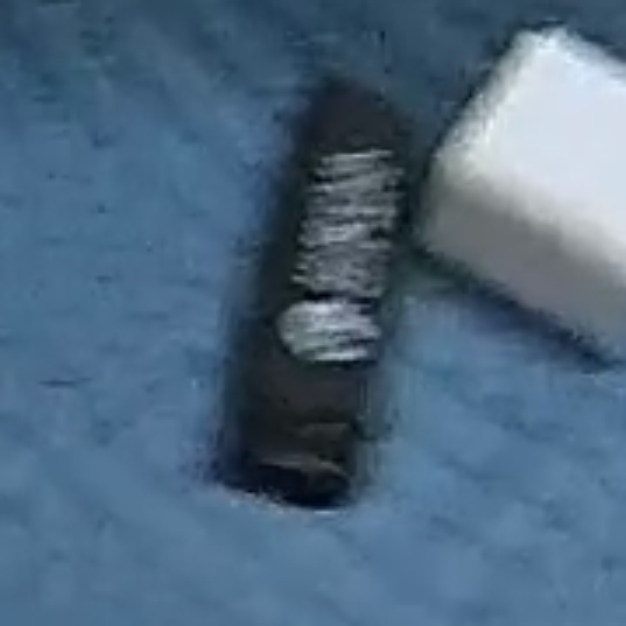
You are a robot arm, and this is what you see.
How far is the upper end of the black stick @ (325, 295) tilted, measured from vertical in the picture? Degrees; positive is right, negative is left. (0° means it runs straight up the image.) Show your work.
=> Ends: upper (365, 84); lower (278, 504)
Result: 12
